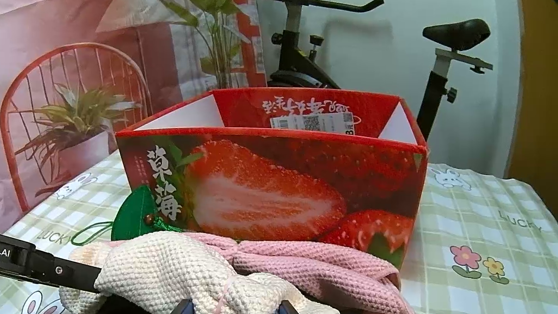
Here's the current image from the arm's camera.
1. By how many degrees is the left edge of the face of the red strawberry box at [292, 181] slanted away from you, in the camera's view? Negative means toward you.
18
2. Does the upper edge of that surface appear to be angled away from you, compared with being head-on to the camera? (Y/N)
N
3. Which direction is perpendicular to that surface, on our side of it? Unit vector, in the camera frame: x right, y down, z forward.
[-0.32, 0.37, -0.88]
